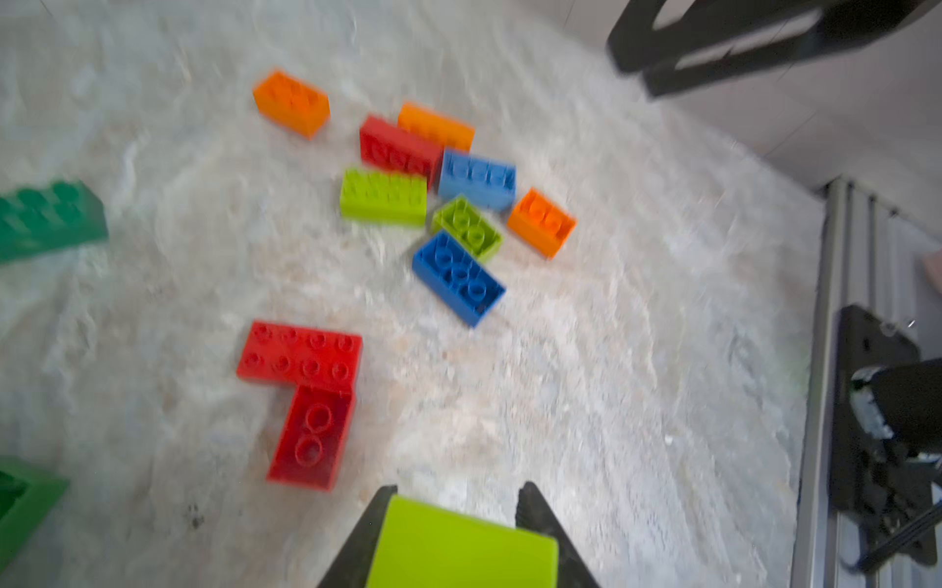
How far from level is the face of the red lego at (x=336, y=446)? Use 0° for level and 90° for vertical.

3 deg.

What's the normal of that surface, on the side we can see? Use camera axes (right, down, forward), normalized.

[0.18, -0.46, -0.87]

